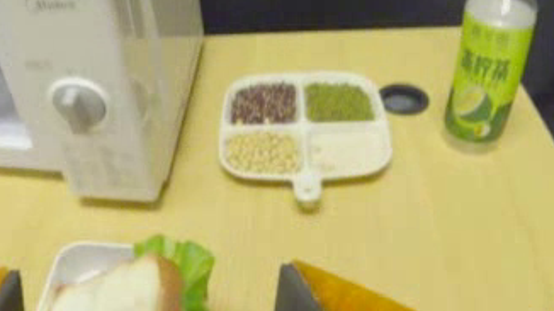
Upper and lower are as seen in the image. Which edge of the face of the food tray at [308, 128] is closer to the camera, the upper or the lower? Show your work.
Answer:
Normal (right, down, forward): x=-0.01, y=-0.70, z=-0.72
Result: Lower
